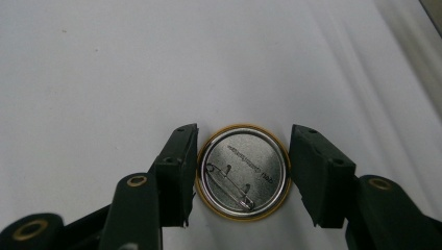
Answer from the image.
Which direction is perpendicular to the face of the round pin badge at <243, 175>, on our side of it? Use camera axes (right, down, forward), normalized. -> (-0.02, -0.30, -0.95)
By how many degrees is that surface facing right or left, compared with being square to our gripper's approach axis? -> 2 deg left
